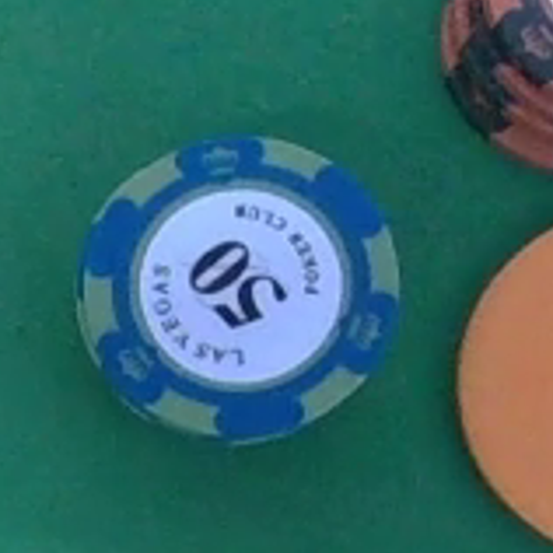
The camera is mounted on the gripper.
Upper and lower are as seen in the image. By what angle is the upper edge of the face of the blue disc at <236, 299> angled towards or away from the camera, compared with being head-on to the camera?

away by 11°

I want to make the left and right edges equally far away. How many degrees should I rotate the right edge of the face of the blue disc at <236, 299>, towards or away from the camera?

turn it towards the camera by 6°

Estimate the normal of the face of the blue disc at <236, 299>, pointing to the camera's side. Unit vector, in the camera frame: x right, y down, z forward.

[0.13, -0.21, -0.97]

